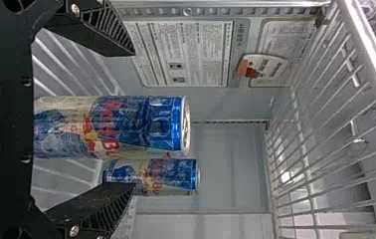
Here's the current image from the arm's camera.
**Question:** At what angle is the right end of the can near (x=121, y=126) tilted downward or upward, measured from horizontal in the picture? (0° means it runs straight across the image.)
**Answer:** Up by 2 degrees.

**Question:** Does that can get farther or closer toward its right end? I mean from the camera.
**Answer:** Closer.

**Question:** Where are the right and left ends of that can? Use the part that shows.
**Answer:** (x=189, y=124) and (x=33, y=129)

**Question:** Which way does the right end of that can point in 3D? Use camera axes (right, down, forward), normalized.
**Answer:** [0.99, -0.04, -0.12]

